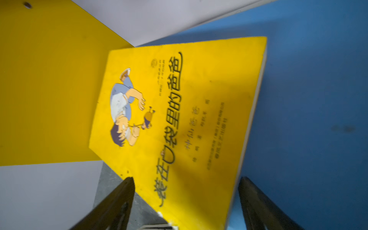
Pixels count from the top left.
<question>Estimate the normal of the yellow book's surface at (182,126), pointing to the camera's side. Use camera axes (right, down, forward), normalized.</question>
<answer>(-0.59, -0.14, -0.80)</answer>
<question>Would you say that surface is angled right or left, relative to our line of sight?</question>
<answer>Left.</answer>
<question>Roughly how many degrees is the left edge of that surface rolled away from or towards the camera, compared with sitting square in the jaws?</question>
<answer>Away by 36°.</answer>
